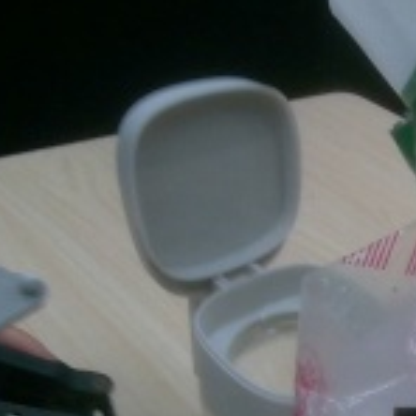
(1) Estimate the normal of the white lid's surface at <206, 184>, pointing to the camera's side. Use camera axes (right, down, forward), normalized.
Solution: (0.57, 0.38, -0.73)
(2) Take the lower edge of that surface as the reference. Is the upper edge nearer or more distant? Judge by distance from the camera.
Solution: nearer
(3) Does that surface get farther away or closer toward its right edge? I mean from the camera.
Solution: farther away
